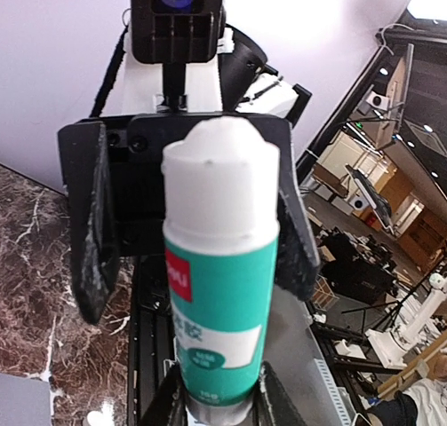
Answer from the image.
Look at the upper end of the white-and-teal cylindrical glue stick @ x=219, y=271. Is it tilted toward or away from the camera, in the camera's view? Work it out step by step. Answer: Ends: upper x=215, y=117; lower x=221, y=425
Axis, lower to upper (right, down, forward): [-0.01, -0.94, -0.35]
Result: Toward
